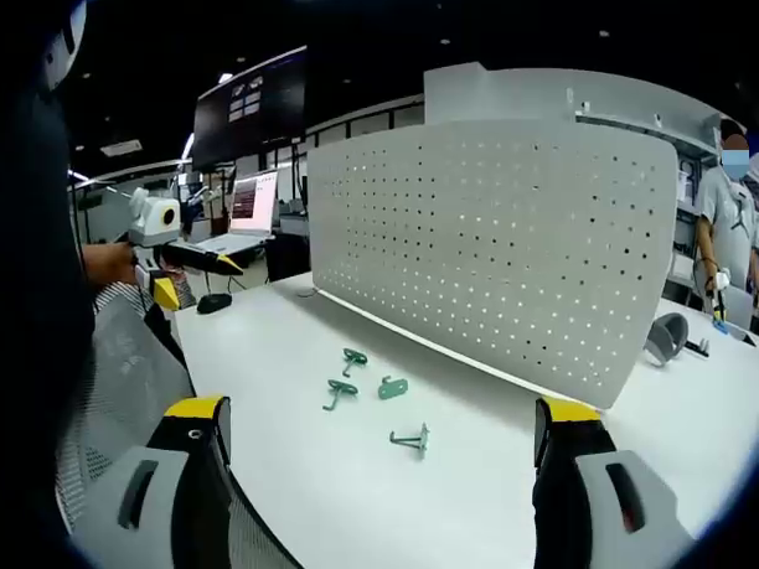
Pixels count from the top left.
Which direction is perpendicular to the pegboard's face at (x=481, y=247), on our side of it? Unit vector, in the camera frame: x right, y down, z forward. [-0.70, 0.25, -0.66]
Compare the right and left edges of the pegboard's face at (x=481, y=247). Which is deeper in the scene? Left.
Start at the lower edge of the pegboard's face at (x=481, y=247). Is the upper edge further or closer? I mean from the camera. Closer.
